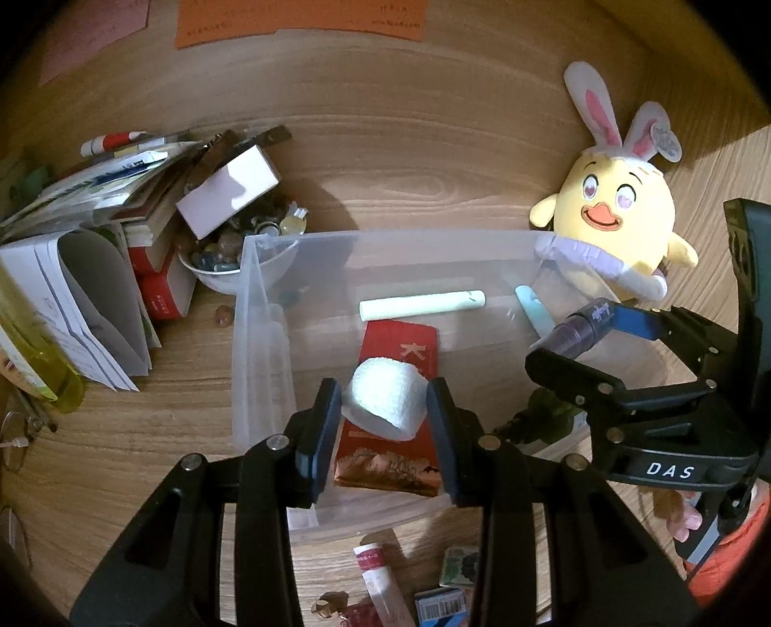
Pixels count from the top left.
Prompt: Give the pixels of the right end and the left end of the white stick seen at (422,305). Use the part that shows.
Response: (485,297) and (359,312)

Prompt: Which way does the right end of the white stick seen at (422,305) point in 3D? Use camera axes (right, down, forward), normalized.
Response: x=0.96, y=-0.12, z=0.26

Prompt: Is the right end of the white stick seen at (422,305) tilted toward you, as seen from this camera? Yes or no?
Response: no

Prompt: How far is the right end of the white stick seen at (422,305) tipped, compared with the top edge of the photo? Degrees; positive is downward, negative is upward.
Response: -7

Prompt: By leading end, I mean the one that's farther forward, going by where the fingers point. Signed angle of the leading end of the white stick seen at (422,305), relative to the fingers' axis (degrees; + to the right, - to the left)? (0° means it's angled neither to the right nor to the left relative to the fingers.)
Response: 74

